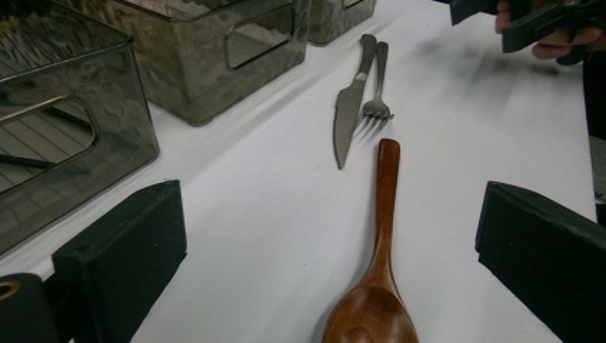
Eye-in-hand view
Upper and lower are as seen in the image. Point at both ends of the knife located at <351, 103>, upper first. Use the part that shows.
<374, 35> and <331, 165>

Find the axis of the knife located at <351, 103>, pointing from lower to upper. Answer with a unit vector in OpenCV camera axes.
[0.28, -0.69, 0.67]

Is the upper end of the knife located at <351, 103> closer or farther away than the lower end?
Farther away

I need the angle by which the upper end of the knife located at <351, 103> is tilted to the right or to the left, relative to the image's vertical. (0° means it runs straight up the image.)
18 degrees right

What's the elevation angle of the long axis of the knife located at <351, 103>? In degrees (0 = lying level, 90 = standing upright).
1 degree

